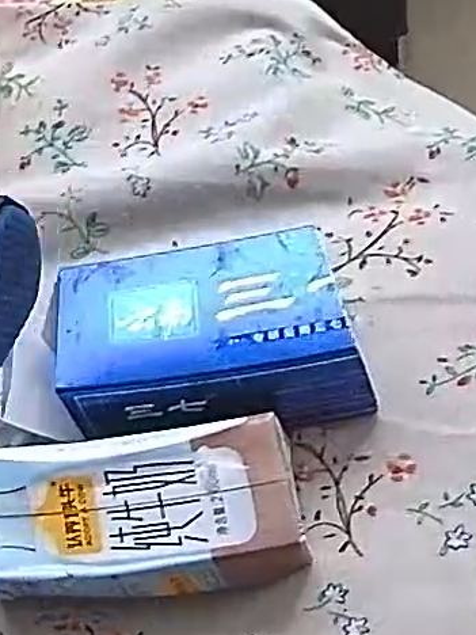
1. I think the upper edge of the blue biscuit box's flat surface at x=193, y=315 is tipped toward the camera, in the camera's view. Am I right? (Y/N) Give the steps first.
Normal (right, down, forward): x=-0.18, y=-0.50, z=-0.84
Result: N
